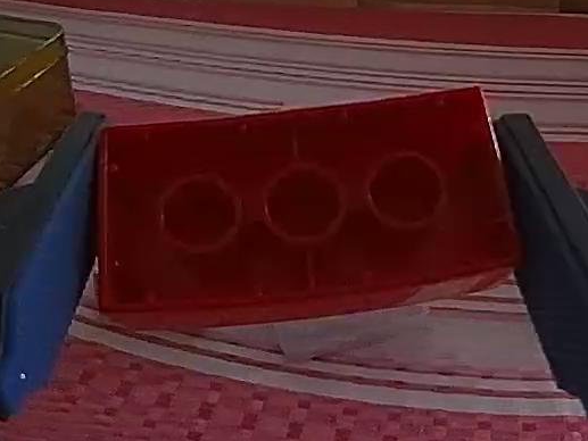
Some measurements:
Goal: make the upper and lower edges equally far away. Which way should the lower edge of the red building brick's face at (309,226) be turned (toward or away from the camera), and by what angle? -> Turn it 12° away from the camera
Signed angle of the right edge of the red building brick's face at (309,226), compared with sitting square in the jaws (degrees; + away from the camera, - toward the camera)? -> -3
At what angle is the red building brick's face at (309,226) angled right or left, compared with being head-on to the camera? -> 2° left
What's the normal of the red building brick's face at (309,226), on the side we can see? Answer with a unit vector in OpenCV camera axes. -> [-0.05, -0.21, -0.98]
